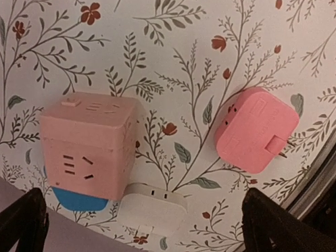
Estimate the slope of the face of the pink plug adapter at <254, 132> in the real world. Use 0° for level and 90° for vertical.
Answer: 1°.
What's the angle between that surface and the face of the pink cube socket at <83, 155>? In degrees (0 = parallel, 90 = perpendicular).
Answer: 1°.
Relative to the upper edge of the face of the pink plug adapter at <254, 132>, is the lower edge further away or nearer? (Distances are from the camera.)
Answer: Further away.
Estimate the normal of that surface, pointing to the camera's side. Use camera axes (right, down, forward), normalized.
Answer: (-0.05, 0.39, -0.92)
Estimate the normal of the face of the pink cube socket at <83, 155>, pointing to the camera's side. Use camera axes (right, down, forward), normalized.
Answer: (-0.04, 0.40, -0.91)
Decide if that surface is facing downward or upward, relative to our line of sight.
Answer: Downward.
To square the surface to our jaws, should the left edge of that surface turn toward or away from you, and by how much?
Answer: Turn it 8° toward me.
